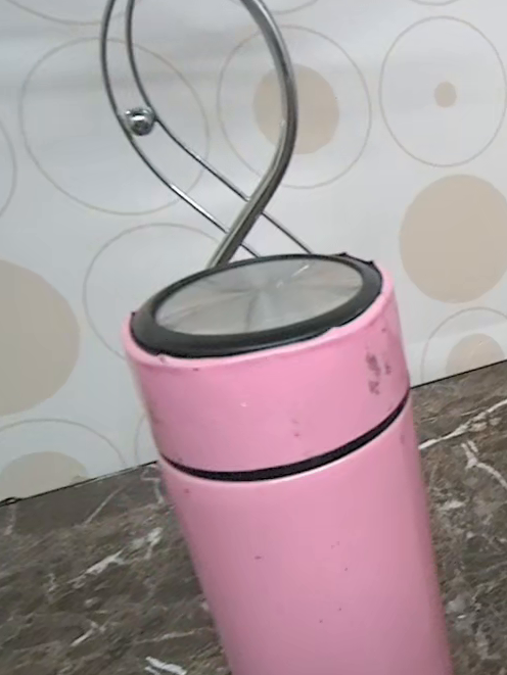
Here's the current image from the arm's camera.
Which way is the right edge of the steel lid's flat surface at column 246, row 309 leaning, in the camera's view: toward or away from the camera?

Toward

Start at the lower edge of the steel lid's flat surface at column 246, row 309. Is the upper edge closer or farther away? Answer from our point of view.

Farther away

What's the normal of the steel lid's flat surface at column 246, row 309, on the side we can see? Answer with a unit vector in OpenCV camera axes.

x=-0.22, y=-0.89, z=-0.41

